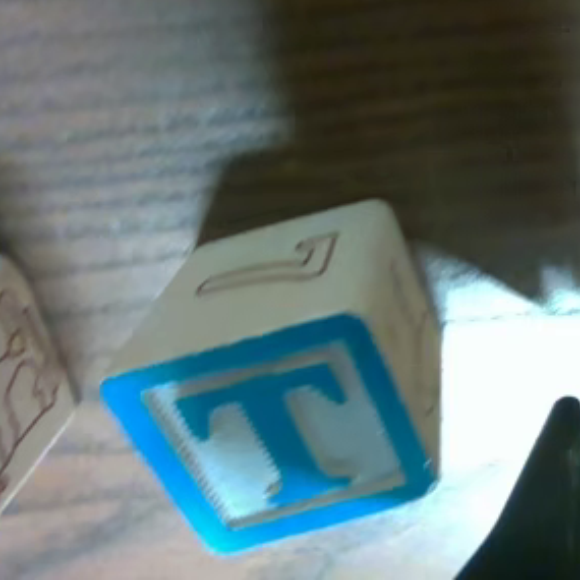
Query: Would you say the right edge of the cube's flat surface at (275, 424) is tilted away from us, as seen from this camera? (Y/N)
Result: N
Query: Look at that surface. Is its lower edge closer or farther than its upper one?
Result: farther
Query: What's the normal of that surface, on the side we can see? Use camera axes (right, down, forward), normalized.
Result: (-0.21, 0.49, -0.85)
